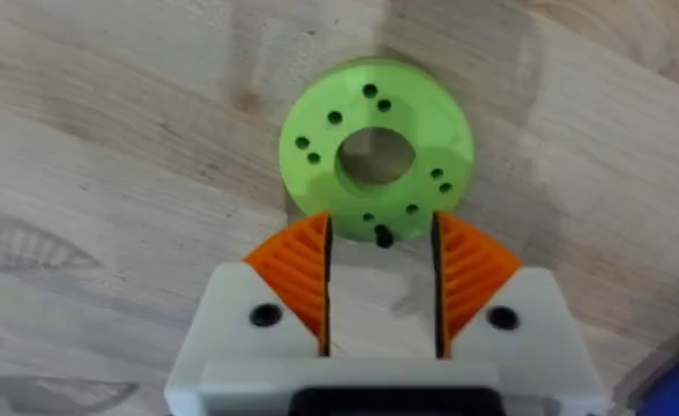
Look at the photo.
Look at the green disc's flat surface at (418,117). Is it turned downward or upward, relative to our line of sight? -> down
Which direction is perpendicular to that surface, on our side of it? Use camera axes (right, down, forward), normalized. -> [-0.10, 0.50, -0.86]
